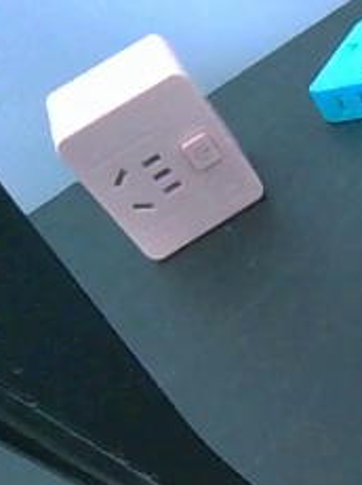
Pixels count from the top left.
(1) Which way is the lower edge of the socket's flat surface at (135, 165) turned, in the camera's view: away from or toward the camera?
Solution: Away from the camera
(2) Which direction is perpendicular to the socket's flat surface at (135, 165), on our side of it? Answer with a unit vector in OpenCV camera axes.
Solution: (0.14, 0.39, -0.91)
